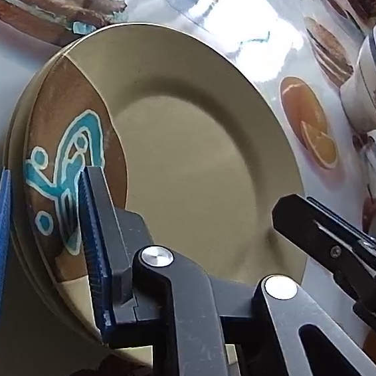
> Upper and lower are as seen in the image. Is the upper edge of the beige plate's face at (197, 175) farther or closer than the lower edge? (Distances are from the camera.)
farther
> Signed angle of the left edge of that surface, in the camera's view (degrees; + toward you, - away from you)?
39
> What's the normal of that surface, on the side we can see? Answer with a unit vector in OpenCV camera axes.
(0.59, -0.18, -0.78)
